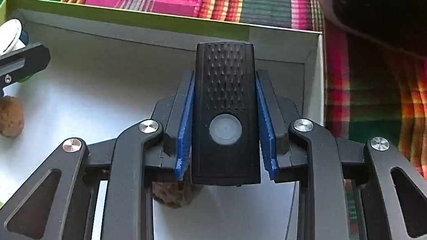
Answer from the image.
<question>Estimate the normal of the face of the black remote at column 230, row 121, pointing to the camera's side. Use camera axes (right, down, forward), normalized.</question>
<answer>(-0.02, -0.19, -0.98)</answer>
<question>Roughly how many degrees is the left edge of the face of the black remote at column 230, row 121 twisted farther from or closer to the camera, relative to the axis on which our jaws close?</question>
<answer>0 degrees</answer>
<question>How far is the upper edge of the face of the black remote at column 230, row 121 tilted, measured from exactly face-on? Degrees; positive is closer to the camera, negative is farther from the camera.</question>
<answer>-11</answer>
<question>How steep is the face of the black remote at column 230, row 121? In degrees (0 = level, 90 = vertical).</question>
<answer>5 degrees</answer>
